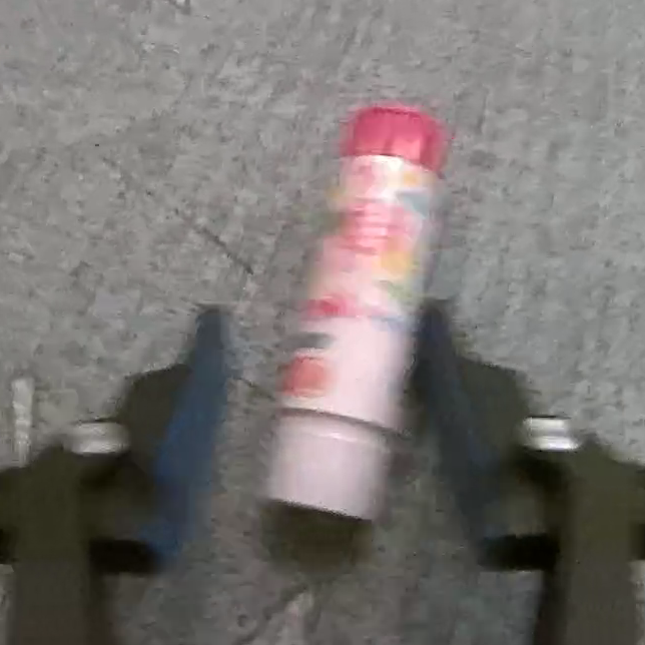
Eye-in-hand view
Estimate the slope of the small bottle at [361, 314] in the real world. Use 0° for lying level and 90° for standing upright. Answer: 3 degrees
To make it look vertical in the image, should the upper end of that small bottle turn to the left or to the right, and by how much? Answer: turn it 13 degrees left
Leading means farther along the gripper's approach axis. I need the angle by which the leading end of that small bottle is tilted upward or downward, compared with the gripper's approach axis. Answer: 44 degrees up
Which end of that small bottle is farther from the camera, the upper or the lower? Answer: upper
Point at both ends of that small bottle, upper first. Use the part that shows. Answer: [405, 106] and [313, 518]
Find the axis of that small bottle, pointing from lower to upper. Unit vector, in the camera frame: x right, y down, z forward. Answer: (0.23, -0.93, 0.28)
